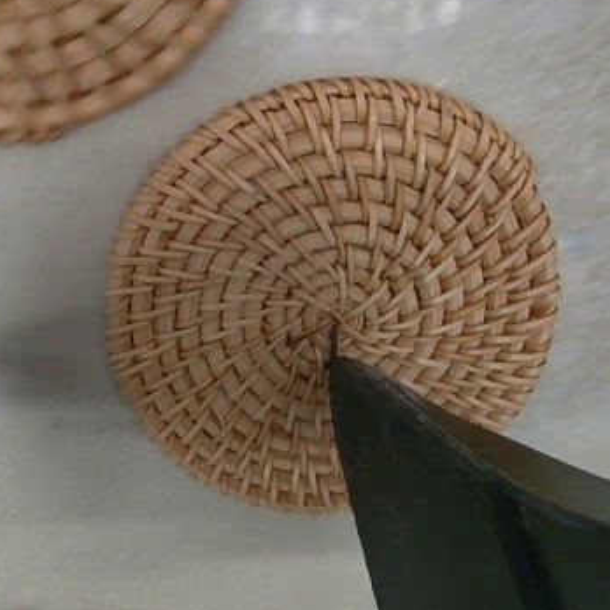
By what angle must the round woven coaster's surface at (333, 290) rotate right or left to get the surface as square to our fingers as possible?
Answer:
Turn it right by 3 degrees
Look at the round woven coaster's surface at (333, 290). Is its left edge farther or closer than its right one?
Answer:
Closer
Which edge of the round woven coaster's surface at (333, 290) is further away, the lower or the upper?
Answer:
Lower
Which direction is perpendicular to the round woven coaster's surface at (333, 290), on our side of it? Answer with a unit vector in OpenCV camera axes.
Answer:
[0.15, 0.34, -0.93]
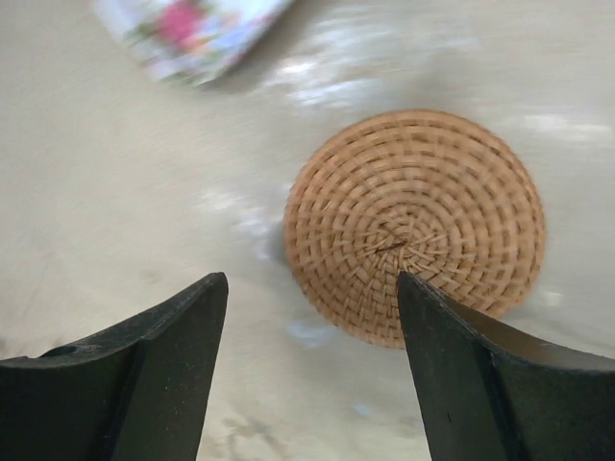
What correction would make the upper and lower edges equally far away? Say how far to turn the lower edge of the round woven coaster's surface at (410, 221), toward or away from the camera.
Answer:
Turn it toward the camera by 13 degrees
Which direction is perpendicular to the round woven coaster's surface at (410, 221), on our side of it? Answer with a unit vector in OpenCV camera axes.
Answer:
[-0.29, 0.25, -0.93]
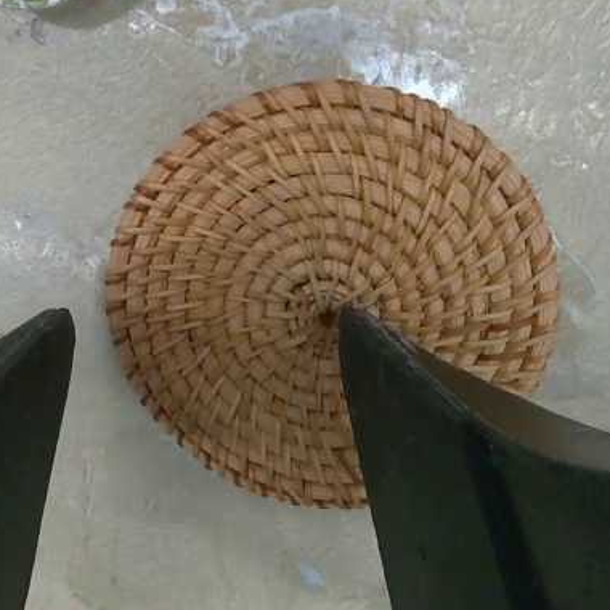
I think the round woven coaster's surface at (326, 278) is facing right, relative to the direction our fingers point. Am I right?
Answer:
No
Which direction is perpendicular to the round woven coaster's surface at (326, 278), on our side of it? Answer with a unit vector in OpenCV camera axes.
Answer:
[-0.02, 0.30, -0.95]
